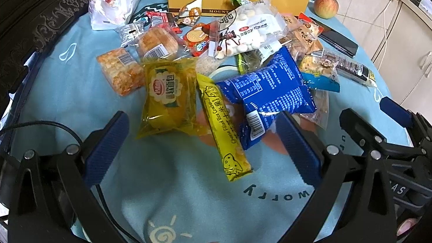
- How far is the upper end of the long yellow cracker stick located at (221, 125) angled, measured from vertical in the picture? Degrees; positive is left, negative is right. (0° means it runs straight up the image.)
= 19
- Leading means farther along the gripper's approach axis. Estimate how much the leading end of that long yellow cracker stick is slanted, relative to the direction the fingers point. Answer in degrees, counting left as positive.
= 15
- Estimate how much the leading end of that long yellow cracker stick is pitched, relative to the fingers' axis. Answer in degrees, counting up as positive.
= 27
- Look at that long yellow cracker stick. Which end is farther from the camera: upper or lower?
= the upper end
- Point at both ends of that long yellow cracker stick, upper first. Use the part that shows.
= (202, 70) and (240, 178)
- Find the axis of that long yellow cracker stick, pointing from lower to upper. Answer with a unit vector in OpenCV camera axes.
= x=-0.29, y=-0.85, z=0.43
